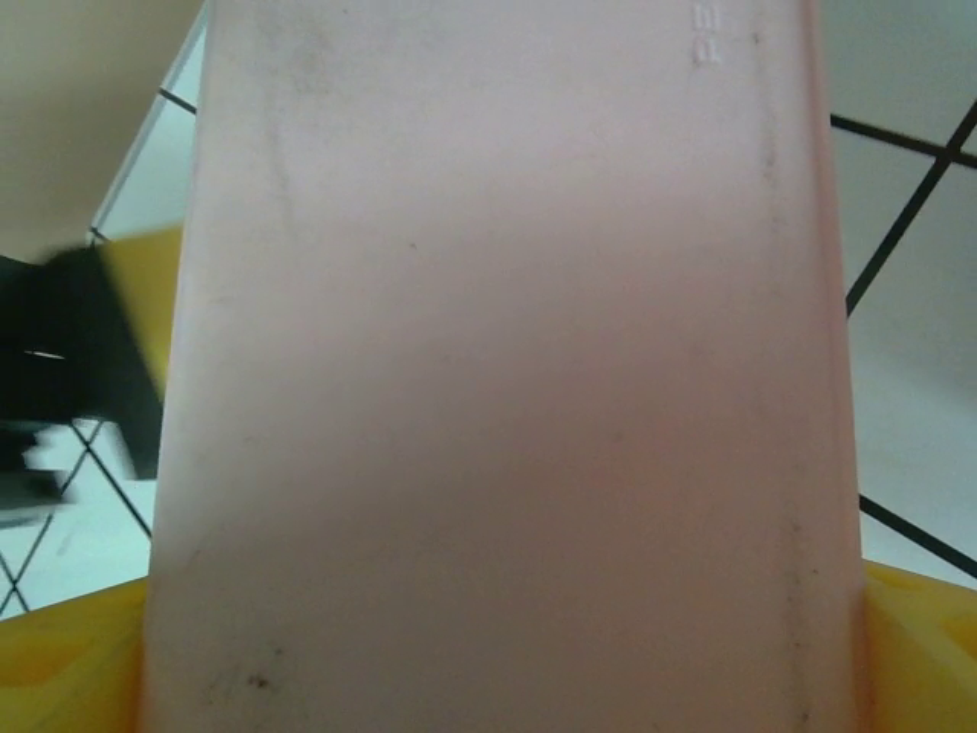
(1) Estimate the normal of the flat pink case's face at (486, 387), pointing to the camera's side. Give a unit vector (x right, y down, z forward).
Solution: x=-0.05, y=-0.14, z=-0.99
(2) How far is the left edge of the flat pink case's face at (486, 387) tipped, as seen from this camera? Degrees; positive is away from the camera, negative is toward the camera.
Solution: 3
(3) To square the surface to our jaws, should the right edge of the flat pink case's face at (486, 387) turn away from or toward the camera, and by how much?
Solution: turn it away from the camera by 2 degrees
